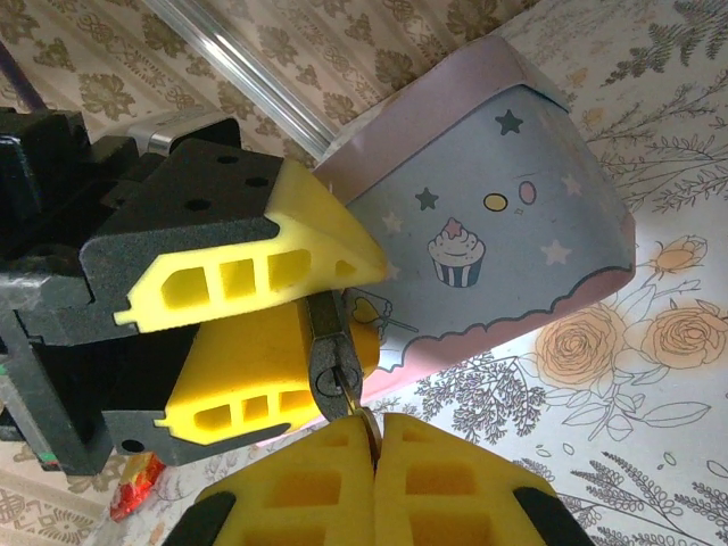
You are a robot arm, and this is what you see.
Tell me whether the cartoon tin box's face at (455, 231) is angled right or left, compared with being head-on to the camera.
left

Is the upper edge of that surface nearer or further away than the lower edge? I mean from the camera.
nearer

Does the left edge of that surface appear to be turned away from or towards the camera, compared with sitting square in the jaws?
away from the camera

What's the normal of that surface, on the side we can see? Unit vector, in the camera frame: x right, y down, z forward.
x=-0.42, y=0.28, z=-0.86

